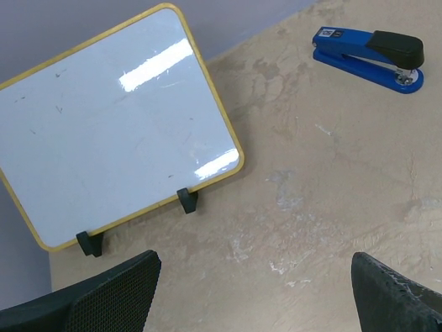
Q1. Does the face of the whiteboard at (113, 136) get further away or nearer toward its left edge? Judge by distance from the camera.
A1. Further away

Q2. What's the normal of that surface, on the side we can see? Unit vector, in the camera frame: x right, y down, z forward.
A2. (-0.19, 0.05, -0.98)

